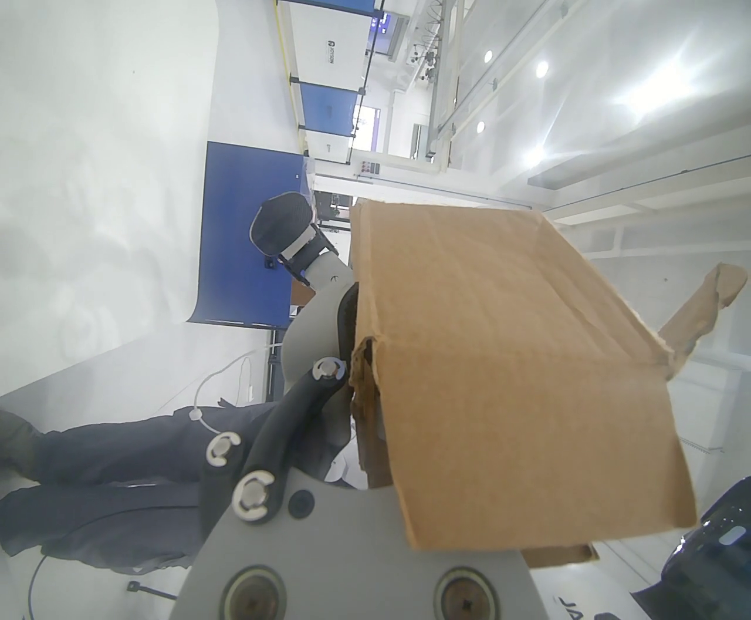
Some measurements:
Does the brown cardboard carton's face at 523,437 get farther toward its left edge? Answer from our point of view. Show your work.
Normal (right, down, forward): (0.10, -0.41, -0.91)
Result: no
